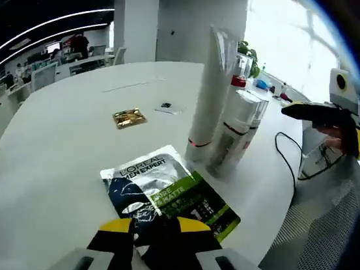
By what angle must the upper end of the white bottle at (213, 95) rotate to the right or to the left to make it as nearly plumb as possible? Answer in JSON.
{"turn": "none", "degrees": 0}
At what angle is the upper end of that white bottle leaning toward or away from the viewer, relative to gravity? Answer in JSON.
{"direction": "toward", "degrees": 2}
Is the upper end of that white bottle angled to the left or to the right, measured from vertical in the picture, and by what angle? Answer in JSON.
{"direction": "right", "degrees": 13}
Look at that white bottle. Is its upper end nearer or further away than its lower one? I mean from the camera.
nearer
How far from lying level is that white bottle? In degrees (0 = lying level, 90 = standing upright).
88 degrees
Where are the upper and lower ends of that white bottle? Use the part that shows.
(224, 29) and (193, 161)
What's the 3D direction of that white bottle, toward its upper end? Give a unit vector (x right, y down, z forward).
[0.15, -0.77, -0.62]
